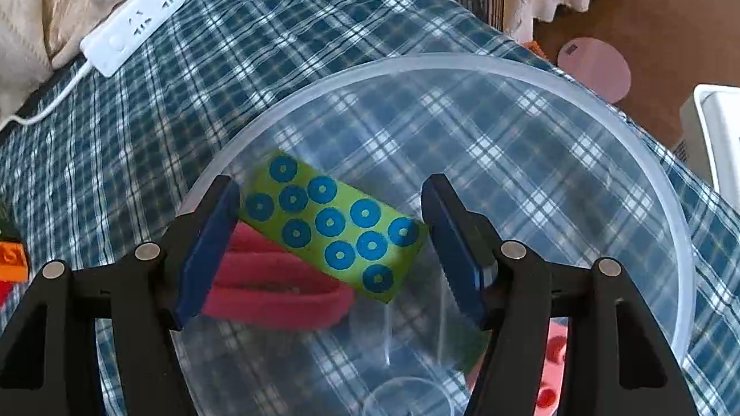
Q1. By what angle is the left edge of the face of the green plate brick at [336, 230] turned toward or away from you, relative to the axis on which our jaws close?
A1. 2° away

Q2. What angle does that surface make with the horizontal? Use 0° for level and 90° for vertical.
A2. 17°

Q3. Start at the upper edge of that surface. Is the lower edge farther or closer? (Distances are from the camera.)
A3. Closer

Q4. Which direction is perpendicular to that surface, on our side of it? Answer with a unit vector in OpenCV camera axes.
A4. [0.07, -0.25, -0.97]

